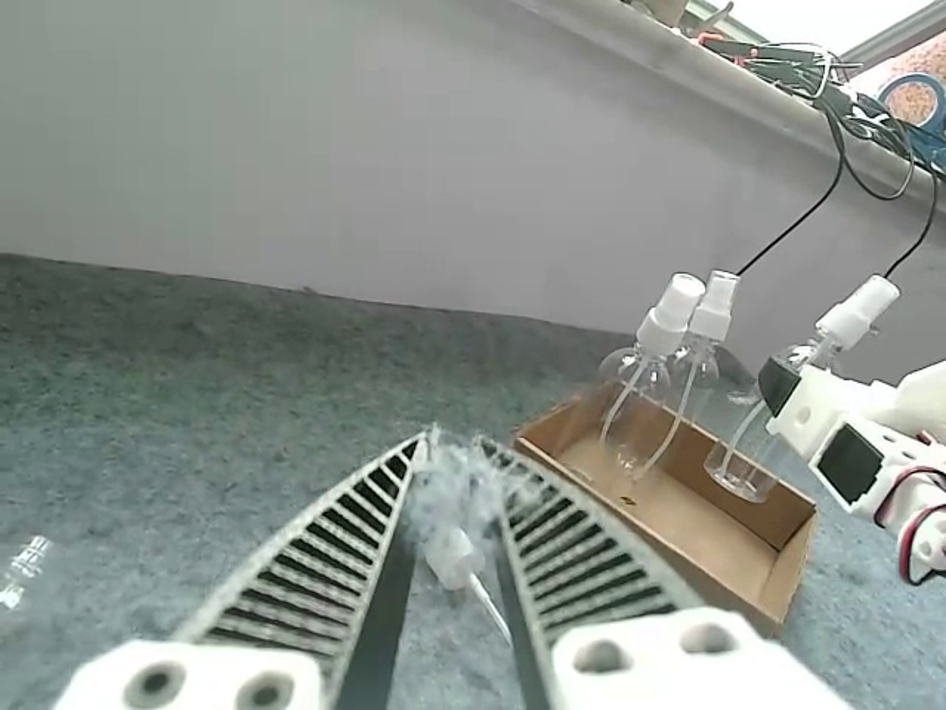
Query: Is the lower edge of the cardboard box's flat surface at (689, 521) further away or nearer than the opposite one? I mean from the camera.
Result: Nearer
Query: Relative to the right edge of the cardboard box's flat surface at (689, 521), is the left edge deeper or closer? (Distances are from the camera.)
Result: Closer
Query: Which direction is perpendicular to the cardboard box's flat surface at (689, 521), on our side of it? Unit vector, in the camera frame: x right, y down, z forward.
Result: [0.35, -0.82, -0.44]
